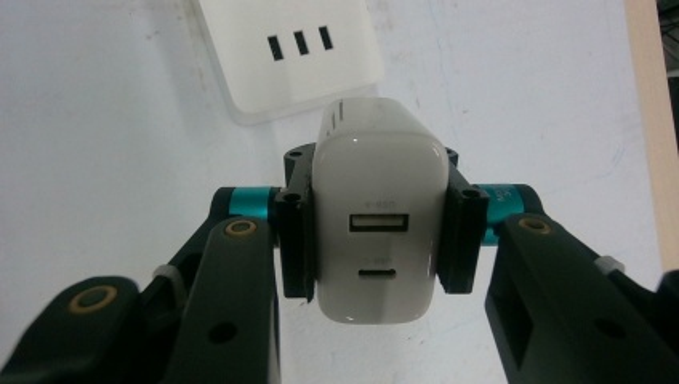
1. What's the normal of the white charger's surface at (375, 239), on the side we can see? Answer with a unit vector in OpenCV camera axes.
x=0.00, y=0.37, z=-0.93
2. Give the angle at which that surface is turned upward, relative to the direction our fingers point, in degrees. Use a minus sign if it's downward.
-4
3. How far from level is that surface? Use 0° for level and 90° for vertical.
29°
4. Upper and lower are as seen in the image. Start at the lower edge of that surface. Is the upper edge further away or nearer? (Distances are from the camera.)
nearer
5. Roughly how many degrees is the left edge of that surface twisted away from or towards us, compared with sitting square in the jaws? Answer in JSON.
{"direction": "none", "degrees": 0}
